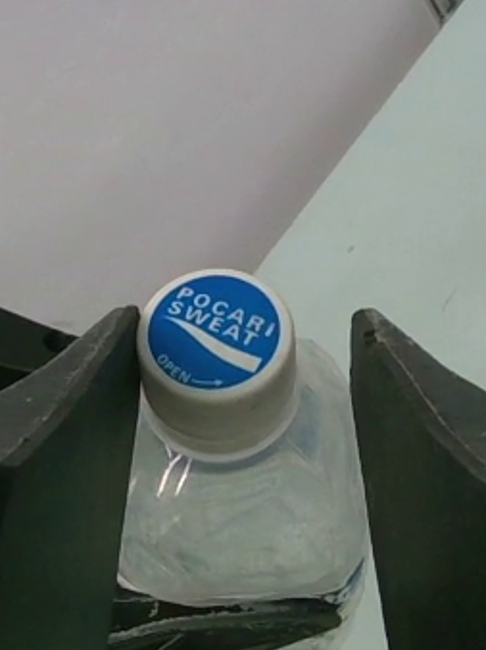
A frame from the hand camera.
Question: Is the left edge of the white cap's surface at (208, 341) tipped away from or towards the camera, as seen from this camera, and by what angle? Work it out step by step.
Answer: Normal (right, down, forward): (-0.06, -0.36, -0.93)
Result: away by 6°

